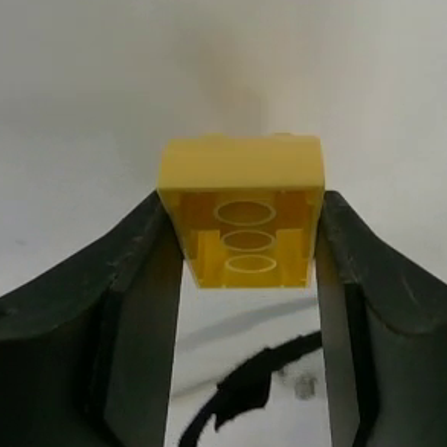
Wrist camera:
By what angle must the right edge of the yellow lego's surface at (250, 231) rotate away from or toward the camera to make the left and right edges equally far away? turn it away from the camera by 1 degree
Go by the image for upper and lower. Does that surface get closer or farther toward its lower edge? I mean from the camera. farther
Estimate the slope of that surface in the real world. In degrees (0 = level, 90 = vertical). 10 degrees
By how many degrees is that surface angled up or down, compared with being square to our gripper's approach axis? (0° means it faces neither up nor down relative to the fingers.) down by 7 degrees
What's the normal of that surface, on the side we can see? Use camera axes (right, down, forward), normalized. x=-0.03, y=0.91, z=-0.40
